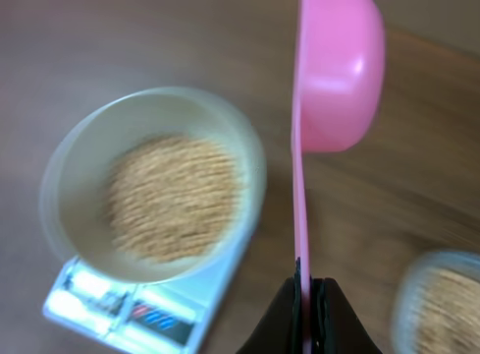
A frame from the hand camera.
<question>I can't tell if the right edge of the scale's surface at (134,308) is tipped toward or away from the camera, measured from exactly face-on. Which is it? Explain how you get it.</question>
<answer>Normal (right, down, forward): x=-0.21, y=-0.20, z=-0.96
Result: Toward</answer>
